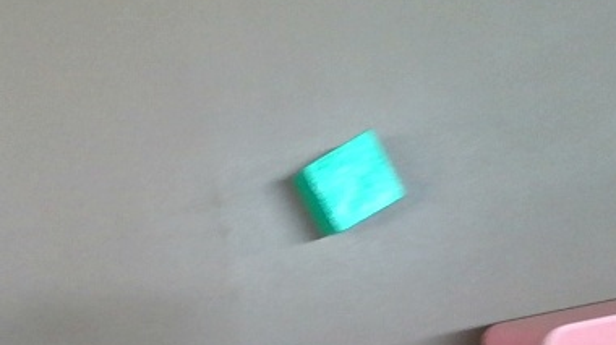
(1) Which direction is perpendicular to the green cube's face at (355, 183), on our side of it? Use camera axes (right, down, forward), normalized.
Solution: [0.16, -0.14, -0.98]
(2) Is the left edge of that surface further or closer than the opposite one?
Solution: Closer
